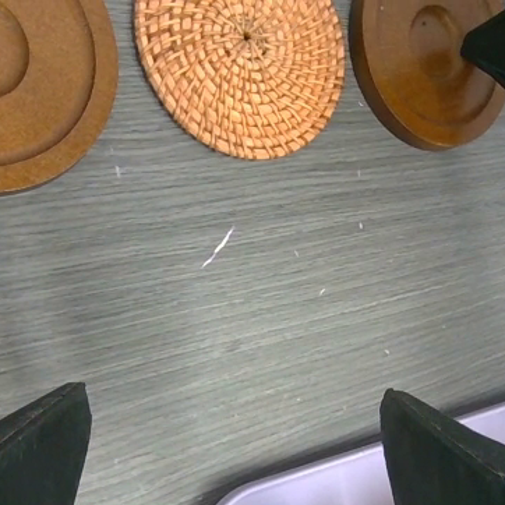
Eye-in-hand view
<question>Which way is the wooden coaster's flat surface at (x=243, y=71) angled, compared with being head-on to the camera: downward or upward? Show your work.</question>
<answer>Normal (right, down, forward): (0.45, -0.07, -0.89)
Result: Upward.</answer>
